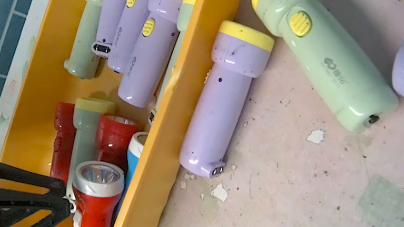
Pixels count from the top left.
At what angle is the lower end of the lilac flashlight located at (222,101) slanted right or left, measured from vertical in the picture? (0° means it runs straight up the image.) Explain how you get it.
Ends: lower (194,173); upper (250,28)
Result: Left by 21°
